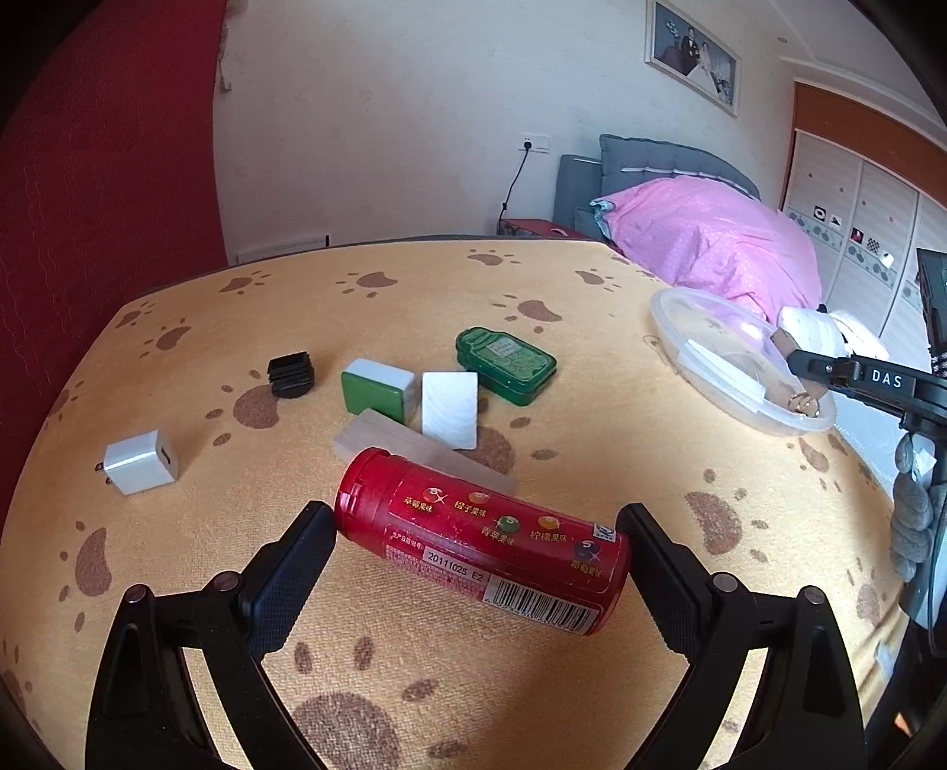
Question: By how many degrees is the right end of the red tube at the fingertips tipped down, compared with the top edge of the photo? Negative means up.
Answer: 22

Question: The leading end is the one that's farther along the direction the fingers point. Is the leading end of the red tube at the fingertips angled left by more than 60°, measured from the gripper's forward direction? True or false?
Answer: true

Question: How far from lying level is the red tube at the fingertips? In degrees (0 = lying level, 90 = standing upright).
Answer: 3°

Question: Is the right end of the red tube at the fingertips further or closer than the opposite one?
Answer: closer

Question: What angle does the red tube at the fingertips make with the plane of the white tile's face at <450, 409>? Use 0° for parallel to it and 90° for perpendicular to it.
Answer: 22°

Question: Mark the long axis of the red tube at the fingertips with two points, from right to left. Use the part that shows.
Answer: <622, 593> and <341, 480>

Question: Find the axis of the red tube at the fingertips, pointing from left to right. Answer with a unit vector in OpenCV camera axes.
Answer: (0.91, 0.29, -0.29)

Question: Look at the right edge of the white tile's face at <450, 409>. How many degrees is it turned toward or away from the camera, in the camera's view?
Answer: away from the camera by 3°

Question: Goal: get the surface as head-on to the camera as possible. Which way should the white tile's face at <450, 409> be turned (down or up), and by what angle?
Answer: turn it down by 2°

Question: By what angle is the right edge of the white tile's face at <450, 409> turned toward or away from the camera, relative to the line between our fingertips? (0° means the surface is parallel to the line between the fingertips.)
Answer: away from the camera by 6°

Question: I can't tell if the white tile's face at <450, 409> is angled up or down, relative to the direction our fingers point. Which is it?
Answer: up

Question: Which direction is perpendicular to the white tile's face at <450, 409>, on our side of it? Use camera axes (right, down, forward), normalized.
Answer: (0.12, -0.10, -0.99)

